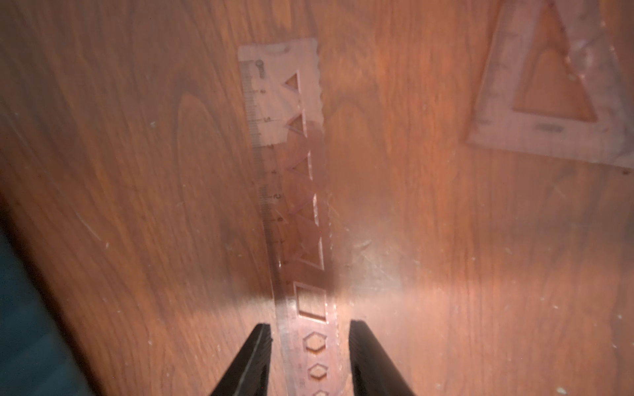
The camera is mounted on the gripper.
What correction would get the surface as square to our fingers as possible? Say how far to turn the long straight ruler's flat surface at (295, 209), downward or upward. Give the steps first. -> Normal (right, down, forward): [0.03, 0.22, -0.97]
Fingers: [-0.02, -0.44, 0.90]
Result: Turn it downward by 13°.
